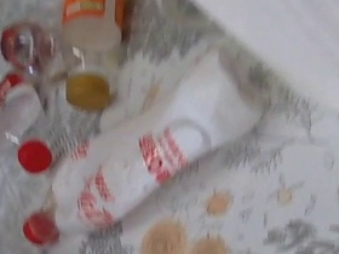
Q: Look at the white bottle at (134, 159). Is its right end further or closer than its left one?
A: closer
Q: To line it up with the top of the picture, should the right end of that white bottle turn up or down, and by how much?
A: turn it down by 36 deg
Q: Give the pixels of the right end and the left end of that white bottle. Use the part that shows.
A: (246, 78) and (27, 237)
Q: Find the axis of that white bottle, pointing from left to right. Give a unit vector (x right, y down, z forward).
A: (0.72, -0.52, -0.45)
